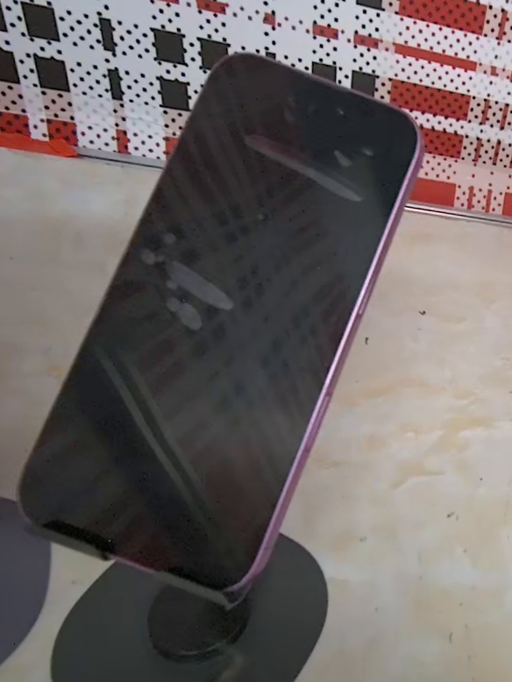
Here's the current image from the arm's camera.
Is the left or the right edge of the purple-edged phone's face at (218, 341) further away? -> Left
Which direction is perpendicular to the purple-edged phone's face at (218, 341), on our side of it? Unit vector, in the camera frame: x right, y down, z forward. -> x=-0.36, y=-0.18, z=-0.92
